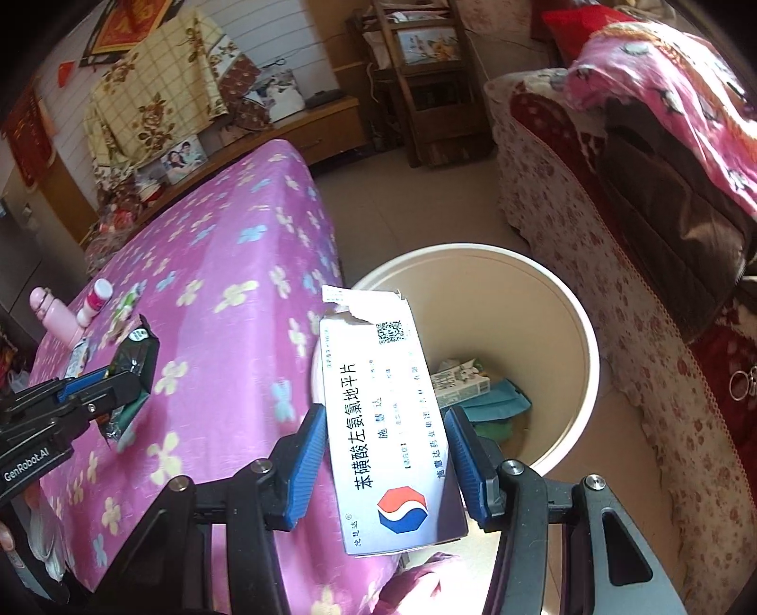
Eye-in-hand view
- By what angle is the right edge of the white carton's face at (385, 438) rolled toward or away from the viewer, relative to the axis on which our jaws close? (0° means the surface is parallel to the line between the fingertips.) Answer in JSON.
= {"direction": "toward", "degrees": 2}
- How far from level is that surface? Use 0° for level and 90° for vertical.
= 11 deg
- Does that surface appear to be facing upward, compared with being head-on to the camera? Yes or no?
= yes
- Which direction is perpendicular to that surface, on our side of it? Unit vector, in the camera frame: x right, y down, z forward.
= (-0.05, -0.67, -0.74)
